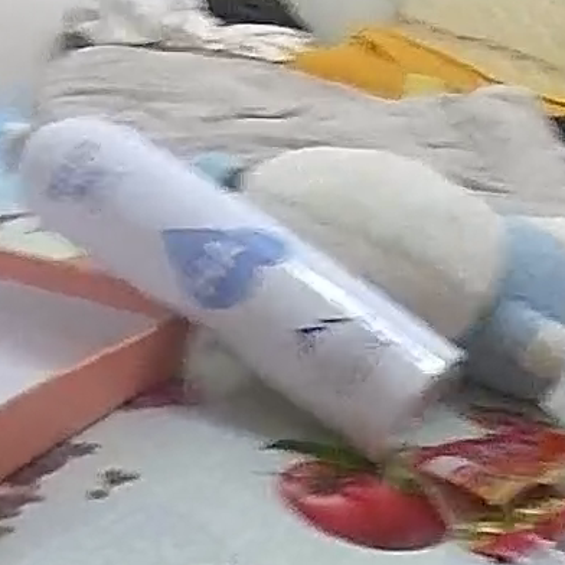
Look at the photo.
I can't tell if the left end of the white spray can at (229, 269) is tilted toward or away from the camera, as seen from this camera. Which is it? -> away
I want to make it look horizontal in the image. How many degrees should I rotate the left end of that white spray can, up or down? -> turn it 35° down
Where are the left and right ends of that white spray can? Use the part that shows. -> (25, 139) and (423, 415)
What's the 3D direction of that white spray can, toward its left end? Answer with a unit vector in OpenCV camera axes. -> [-0.77, -0.57, 0.31]
